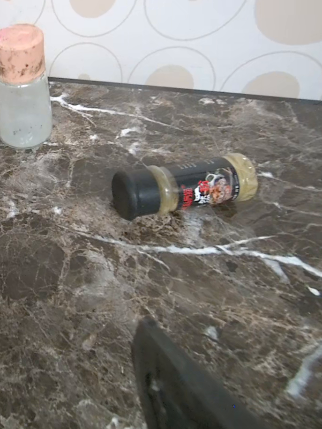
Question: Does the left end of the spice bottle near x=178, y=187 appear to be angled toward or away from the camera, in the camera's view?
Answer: toward

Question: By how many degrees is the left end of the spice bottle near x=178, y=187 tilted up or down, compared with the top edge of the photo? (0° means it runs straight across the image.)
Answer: 9° down

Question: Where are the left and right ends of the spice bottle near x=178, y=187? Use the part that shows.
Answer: x=112, y=198 and x=257, y=174

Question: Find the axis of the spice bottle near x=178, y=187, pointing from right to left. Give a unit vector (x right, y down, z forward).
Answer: x=-0.88, y=0.19, z=-0.43

